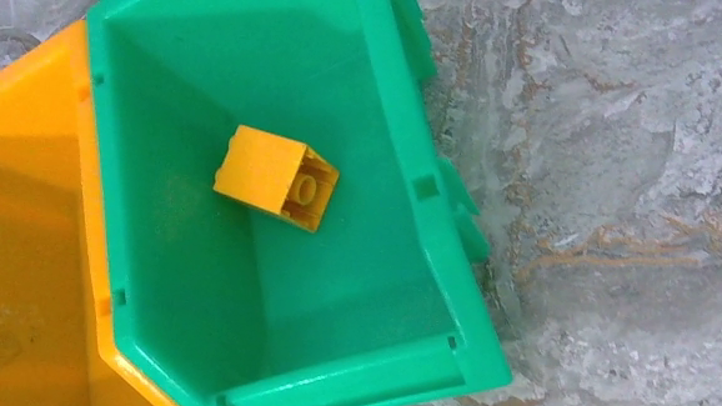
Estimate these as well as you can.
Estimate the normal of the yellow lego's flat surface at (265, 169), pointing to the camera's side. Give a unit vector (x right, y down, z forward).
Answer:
x=-0.40, y=-0.30, z=-0.87
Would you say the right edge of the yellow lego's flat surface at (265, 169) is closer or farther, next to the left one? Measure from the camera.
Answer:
Closer
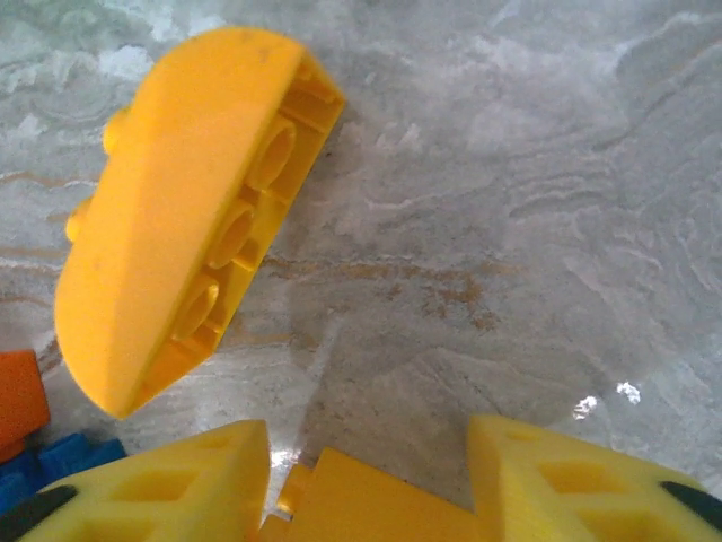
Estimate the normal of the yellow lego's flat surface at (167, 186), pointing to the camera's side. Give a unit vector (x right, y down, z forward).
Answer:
x=-0.09, y=0.20, z=-0.97
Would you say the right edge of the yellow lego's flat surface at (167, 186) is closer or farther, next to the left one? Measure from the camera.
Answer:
Closer
